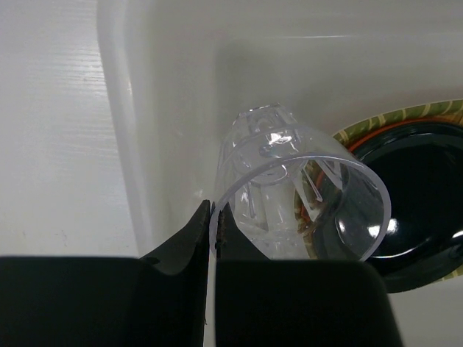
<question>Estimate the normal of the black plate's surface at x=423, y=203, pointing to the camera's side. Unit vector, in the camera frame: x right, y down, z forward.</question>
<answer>[0.01, 0.38, -0.92]</answer>
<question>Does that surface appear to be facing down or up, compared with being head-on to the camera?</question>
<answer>Down</answer>
